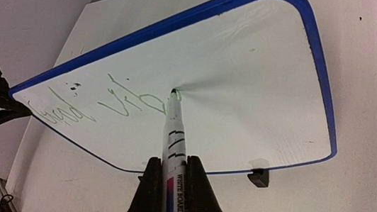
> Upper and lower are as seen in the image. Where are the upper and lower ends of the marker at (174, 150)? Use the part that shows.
(174, 89) and (174, 211)
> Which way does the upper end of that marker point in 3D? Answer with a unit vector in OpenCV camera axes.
x=-0.05, y=-0.49, z=0.87
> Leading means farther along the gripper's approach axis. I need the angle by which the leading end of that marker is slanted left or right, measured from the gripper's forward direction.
0 degrees
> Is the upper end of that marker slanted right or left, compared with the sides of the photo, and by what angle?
0 degrees
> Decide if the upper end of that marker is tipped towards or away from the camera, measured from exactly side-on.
away from the camera
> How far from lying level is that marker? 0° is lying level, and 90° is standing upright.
30 degrees
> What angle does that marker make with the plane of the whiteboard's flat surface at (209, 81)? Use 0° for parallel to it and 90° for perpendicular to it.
57 degrees
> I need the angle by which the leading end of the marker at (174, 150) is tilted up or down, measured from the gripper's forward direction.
down by 12 degrees
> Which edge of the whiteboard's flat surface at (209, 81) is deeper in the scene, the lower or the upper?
the lower edge
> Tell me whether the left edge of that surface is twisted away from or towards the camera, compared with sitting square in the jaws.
away from the camera
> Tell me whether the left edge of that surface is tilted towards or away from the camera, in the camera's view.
away from the camera
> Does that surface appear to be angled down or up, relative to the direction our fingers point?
down
